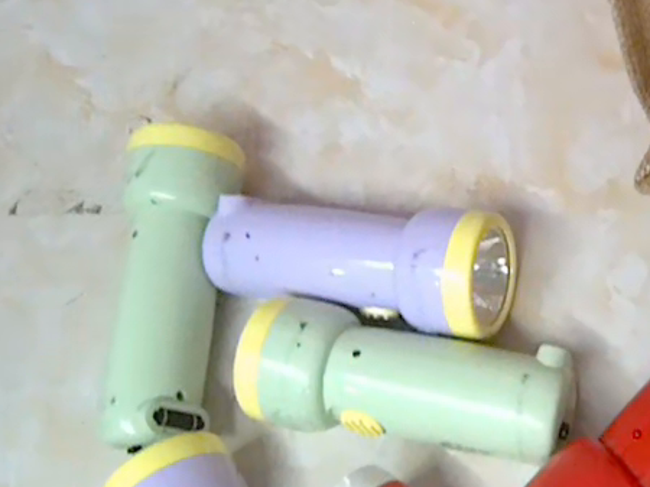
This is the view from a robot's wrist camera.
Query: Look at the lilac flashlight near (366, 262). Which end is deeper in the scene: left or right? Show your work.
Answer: Ends: right (516, 282); left (203, 241)
Axis, left to right (right, down, forward): [0.81, 0.09, -0.58]
Result: Left.
